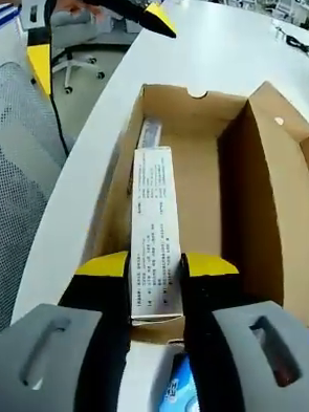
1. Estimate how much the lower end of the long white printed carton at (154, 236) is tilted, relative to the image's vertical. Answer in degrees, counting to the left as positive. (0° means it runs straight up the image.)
-2
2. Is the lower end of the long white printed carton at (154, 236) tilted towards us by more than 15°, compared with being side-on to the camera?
yes
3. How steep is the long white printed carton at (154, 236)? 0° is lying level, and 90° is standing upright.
3°
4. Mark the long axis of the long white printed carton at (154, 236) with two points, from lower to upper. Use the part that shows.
(158, 324) and (151, 147)
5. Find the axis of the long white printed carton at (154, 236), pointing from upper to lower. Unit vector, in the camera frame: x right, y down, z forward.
(0.04, 0.87, -0.50)
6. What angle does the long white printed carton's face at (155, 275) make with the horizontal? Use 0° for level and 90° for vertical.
6°
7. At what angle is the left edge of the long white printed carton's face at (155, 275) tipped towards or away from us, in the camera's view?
towards by 5°
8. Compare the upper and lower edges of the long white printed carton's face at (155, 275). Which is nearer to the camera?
lower
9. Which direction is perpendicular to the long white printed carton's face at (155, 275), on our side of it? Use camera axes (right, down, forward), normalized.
(0.07, -0.54, -0.84)
